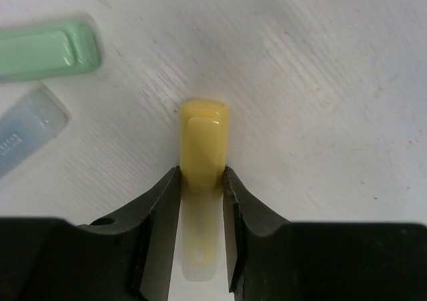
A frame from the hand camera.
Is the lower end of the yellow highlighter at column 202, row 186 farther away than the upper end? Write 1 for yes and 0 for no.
1

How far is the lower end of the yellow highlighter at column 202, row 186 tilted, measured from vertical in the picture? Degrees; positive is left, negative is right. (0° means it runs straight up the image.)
2

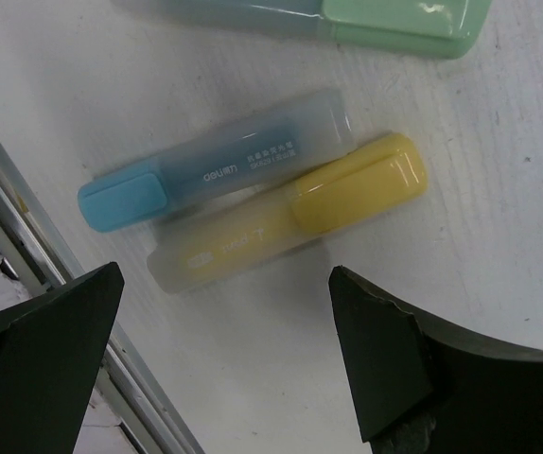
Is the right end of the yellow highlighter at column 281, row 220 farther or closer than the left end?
closer

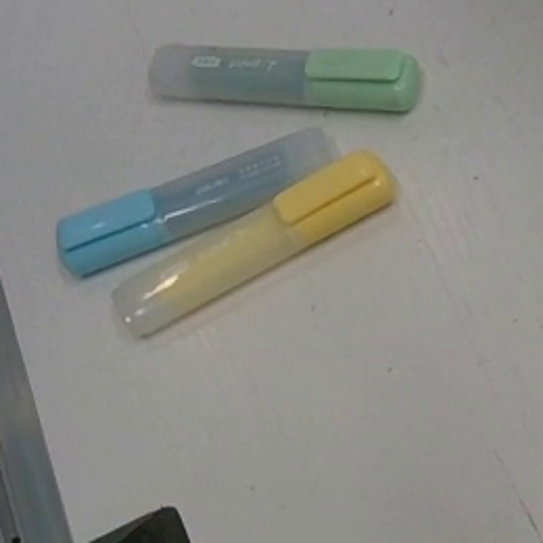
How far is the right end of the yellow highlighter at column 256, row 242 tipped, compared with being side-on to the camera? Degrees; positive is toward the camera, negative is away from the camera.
6

